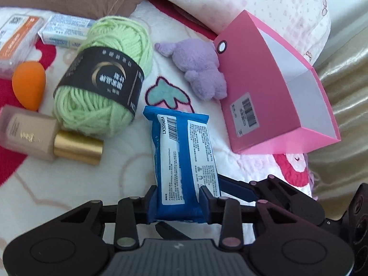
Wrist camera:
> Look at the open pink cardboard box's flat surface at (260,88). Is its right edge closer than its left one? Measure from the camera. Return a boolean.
True
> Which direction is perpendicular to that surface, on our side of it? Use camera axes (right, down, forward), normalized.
(-0.87, -0.05, -0.50)
